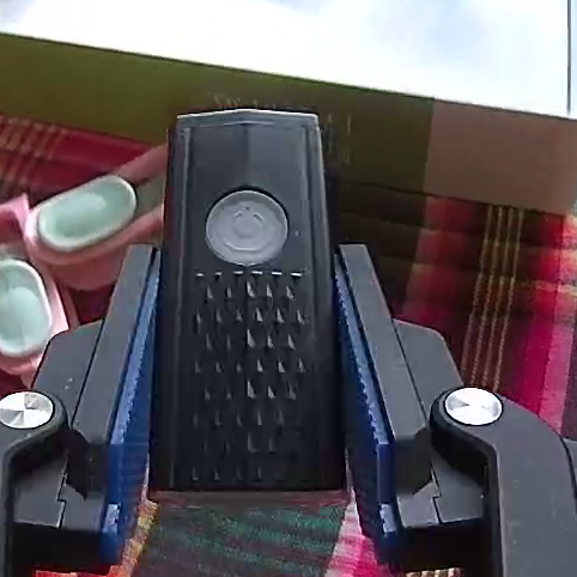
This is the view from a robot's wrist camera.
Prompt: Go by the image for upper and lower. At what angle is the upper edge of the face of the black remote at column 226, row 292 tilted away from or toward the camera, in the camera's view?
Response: 19° away.

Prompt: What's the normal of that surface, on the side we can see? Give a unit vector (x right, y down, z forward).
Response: x=0.01, y=-0.33, z=-0.94

